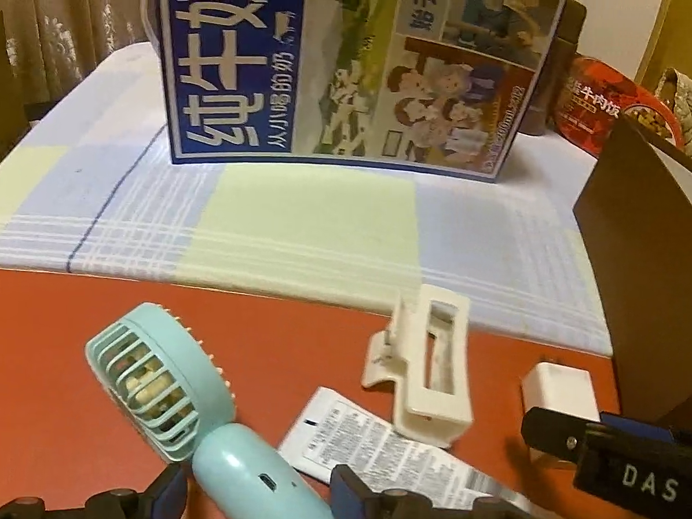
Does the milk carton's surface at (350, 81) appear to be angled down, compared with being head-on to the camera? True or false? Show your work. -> Normal (right, down, forward): x=0.16, y=0.72, z=-0.67
Result: True.
